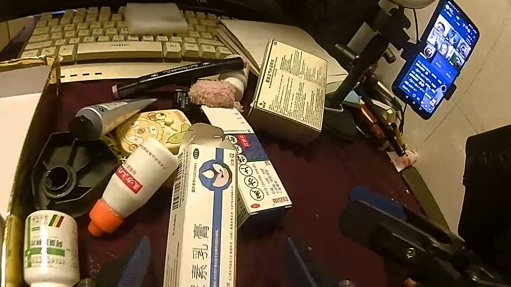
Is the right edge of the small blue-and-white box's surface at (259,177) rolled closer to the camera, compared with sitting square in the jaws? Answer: nope
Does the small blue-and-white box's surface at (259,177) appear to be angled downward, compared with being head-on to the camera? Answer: nope
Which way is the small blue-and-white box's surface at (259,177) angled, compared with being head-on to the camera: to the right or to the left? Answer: right
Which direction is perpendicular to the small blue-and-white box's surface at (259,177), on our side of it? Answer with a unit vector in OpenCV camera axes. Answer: [0.38, -0.69, -0.62]
